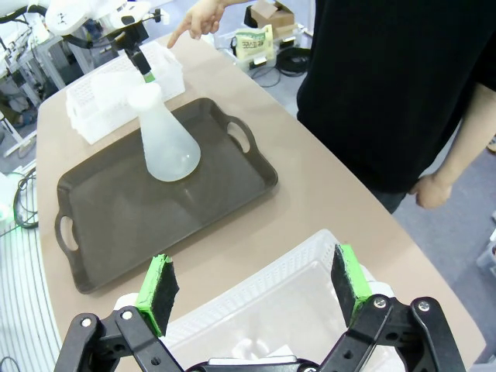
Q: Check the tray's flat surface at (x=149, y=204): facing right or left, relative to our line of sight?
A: Left
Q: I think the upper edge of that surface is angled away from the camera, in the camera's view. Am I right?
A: Yep
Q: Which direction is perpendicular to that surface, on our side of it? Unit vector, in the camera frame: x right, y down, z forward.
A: x=-0.10, y=-0.53, z=-0.84
